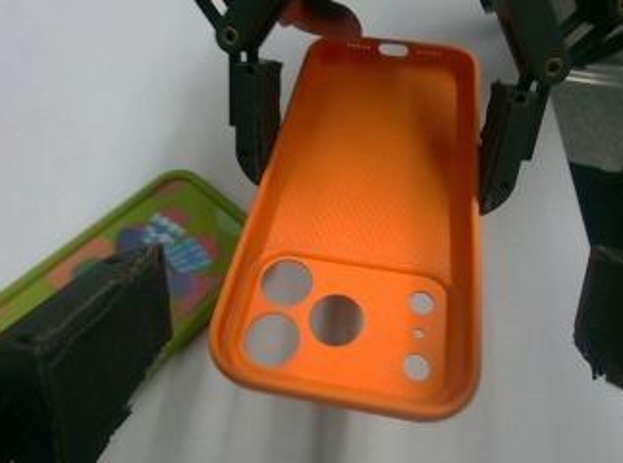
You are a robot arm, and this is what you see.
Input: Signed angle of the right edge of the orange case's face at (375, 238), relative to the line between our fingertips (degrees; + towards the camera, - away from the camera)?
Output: 0
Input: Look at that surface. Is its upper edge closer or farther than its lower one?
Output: Farther.
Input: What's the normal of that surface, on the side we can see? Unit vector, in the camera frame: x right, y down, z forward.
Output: x=-0.05, y=-0.50, z=-0.87
